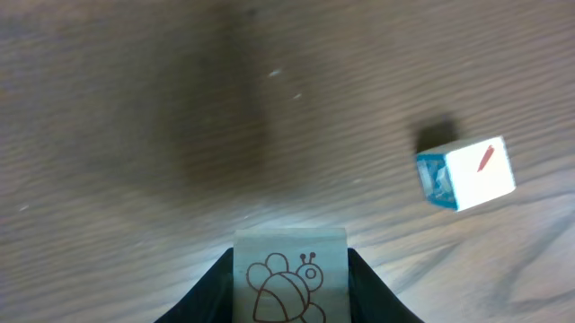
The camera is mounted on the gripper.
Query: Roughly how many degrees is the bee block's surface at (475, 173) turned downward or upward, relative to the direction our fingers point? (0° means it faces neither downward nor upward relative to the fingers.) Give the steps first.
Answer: Normal (right, down, forward): [0.12, 0.02, -0.99]
Fingers: [0.01, -0.44, 0.90]
Result: 25 degrees upward
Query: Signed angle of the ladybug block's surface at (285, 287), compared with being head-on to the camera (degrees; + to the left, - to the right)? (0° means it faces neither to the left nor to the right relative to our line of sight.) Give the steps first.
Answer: Normal (right, down, forward): [-0.01, -0.24, -0.97]
Result: 1
